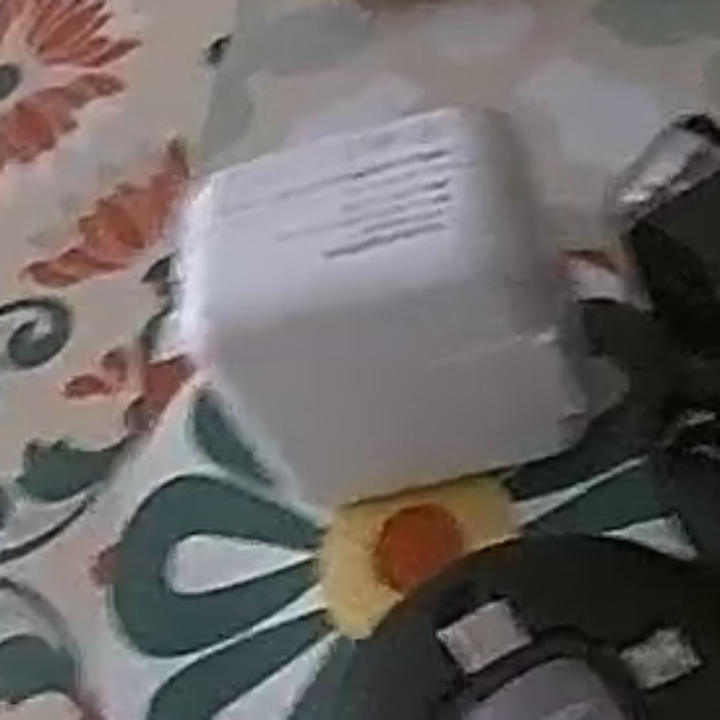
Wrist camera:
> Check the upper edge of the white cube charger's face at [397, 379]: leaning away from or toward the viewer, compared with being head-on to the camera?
Toward the viewer
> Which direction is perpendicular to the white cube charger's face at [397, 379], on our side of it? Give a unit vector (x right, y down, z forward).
[0.00, 0.77, -0.64]
